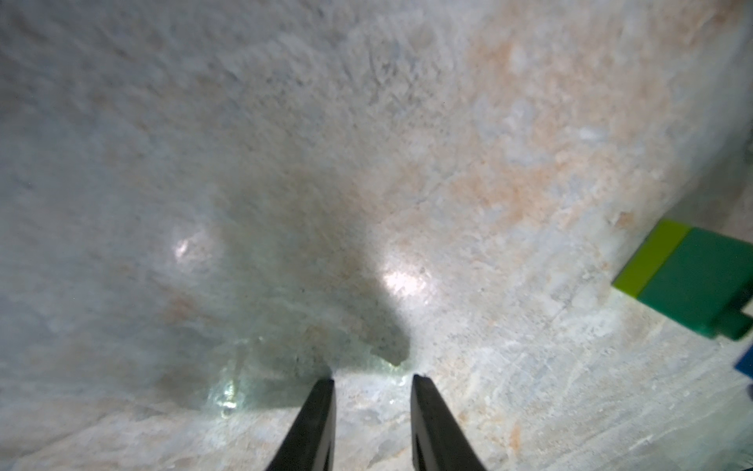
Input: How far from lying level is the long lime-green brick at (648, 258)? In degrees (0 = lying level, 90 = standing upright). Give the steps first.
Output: Ends: lower (623, 292); upper (676, 221)
Axis, upper to lower (right, down, forward): [-0.42, 0.88, 0.23]
Up: [0.26, 0.39, -0.88]
Result: 2 deg.
